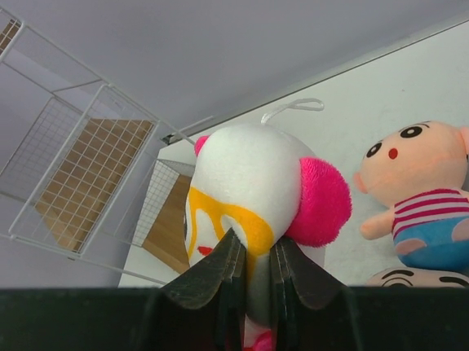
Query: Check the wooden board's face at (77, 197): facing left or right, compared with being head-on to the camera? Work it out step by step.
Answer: Normal (right, down, forward): x=0.57, y=0.10, z=-0.82
Result: right
